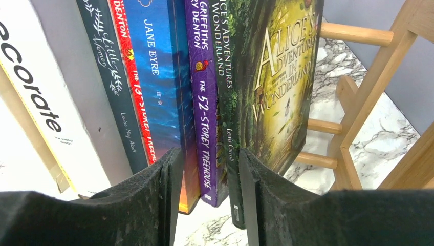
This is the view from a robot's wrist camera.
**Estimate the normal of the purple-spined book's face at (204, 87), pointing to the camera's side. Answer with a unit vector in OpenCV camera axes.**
[-0.40, 0.55, -0.74]

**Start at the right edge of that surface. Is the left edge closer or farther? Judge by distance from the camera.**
farther

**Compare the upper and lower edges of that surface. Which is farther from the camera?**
the lower edge

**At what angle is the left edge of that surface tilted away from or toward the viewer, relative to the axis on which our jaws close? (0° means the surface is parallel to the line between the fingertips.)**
away from the viewer by 23°

